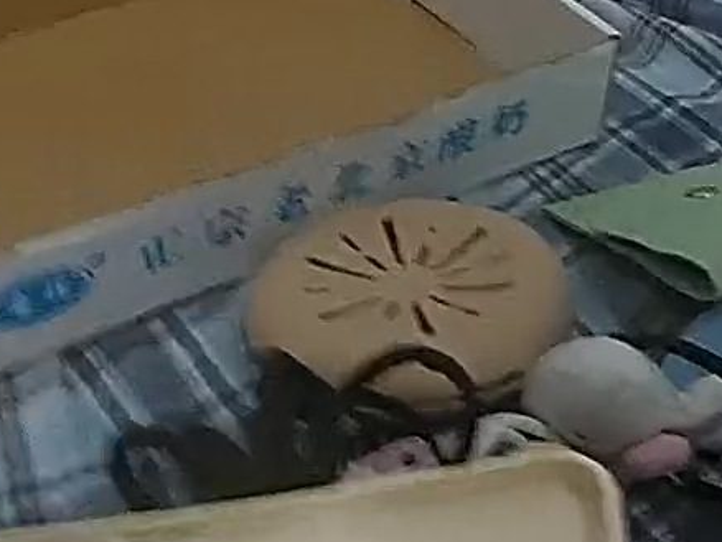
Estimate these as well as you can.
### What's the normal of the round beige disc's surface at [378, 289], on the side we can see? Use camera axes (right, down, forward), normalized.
x=-0.09, y=-0.79, z=-0.60

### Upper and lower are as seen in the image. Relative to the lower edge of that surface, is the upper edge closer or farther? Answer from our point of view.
farther

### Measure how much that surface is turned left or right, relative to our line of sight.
7° left

